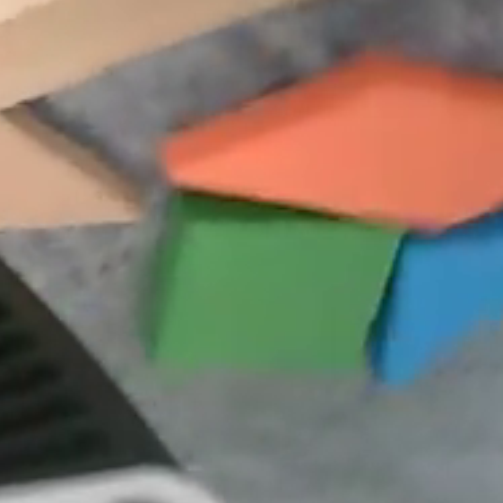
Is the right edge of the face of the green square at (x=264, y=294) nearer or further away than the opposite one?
further away

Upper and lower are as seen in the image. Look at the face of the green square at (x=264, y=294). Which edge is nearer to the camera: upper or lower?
upper

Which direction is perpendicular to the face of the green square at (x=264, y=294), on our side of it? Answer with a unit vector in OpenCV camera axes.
(0.25, 0.69, -0.68)

